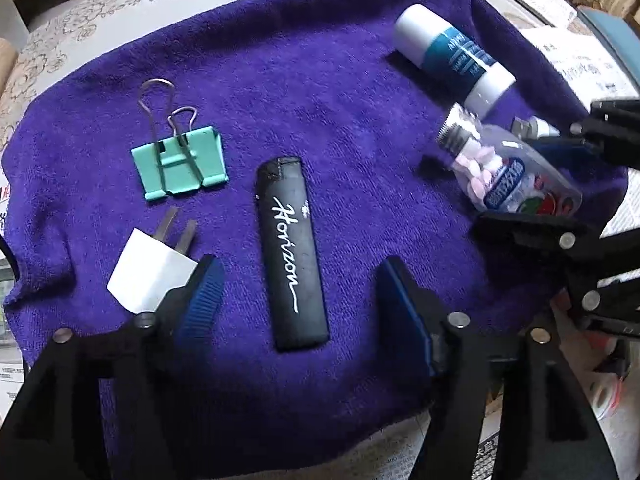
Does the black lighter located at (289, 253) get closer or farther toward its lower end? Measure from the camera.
Closer

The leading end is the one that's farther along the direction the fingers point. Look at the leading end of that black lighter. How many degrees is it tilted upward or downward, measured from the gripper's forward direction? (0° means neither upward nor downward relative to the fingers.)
Up by 52°

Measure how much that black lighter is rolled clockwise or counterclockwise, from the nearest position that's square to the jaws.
CCW by 11°

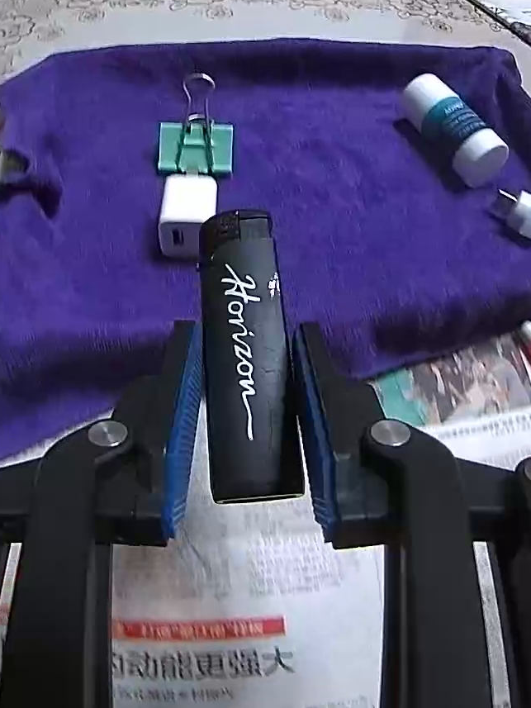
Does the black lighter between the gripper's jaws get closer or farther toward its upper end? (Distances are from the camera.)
Farther

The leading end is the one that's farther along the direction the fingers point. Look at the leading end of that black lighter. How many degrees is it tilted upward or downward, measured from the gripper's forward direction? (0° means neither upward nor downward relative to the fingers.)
Up by 43°

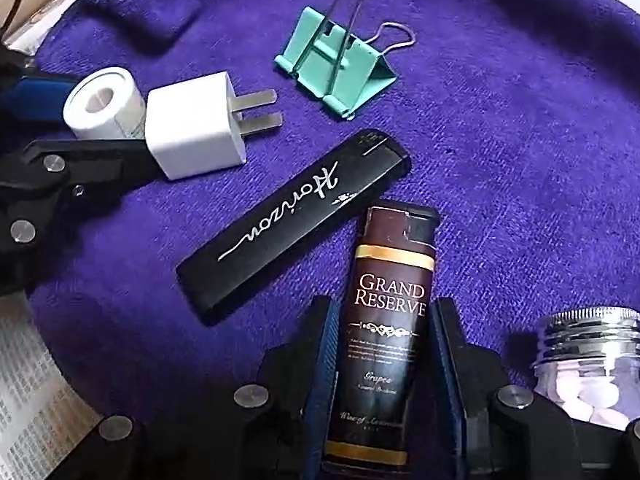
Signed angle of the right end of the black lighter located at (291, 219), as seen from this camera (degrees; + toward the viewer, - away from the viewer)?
-7

